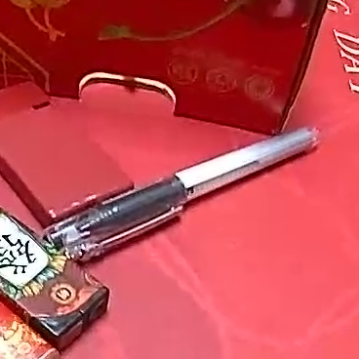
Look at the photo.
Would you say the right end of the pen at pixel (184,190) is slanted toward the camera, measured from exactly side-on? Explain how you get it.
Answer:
Ends: right (316,130); left (50,252)
Axis, left to right (right, down, forward): (0.74, -0.34, 0.57)
Result: No.
